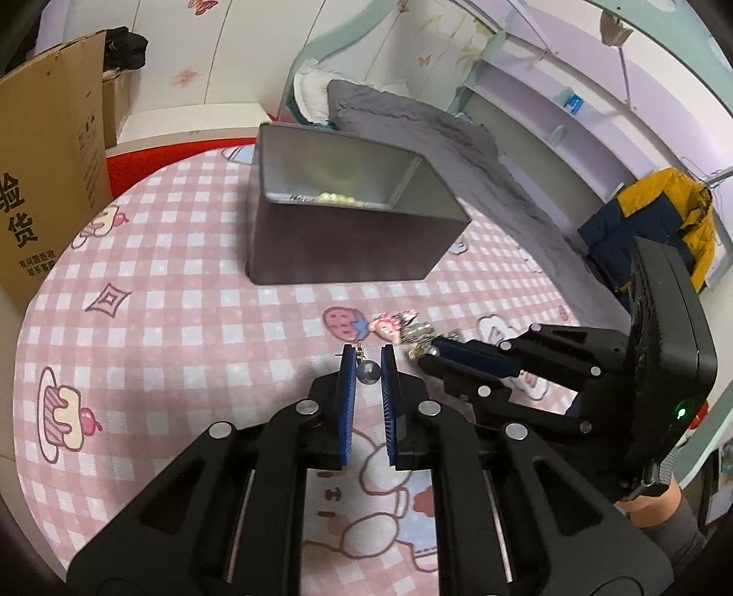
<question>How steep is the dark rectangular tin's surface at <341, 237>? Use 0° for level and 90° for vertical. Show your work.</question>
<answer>Normal (right, down, forward): [0.30, 0.84, -0.46]
Up: [0.37, -0.54, -0.75]
Result: 90°</answer>
